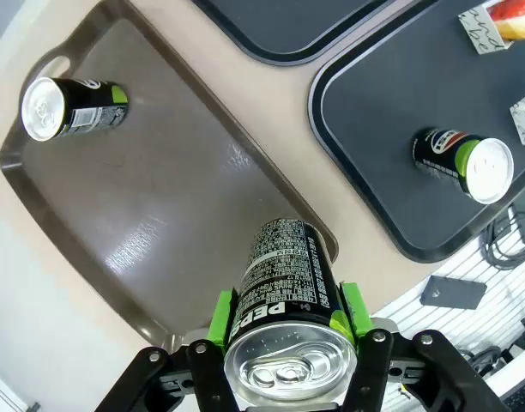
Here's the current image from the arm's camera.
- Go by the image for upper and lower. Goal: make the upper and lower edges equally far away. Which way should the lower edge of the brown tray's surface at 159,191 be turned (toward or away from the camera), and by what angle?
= Turn it toward the camera by 17°.
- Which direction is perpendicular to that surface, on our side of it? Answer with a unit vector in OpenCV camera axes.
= [-0.07, 0.31, -0.95]
